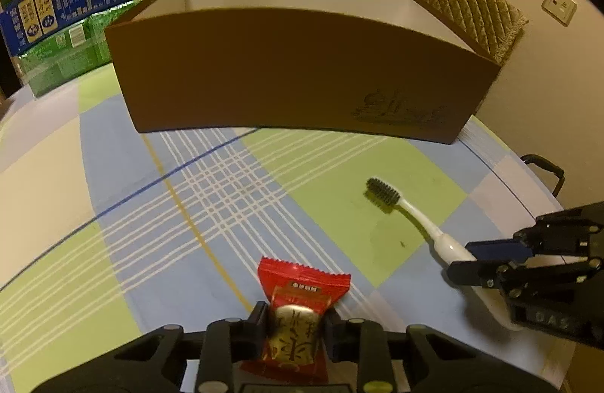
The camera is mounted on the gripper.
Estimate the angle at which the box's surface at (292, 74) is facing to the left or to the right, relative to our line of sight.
3° right
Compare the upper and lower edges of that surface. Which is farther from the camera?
lower
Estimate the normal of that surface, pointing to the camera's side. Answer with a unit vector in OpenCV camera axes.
(0.07, 0.82, -0.56)
